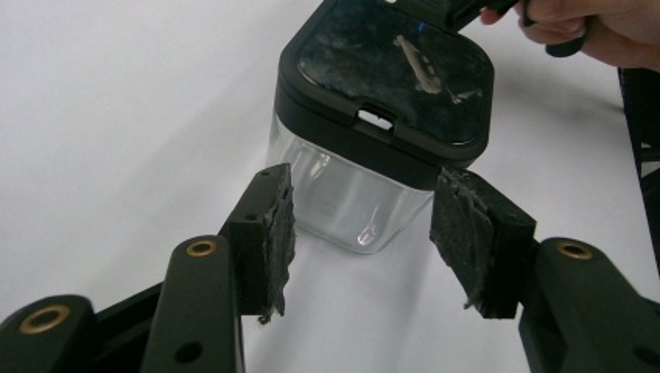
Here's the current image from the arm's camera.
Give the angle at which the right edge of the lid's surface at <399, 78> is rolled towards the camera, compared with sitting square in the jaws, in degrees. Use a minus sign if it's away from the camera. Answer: -12
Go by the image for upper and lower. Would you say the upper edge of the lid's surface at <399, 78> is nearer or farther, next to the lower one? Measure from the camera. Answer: farther
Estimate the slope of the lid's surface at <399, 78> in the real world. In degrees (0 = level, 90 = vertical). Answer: 2°
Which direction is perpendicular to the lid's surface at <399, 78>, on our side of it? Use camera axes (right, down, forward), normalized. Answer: (0.21, -0.50, -0.84)
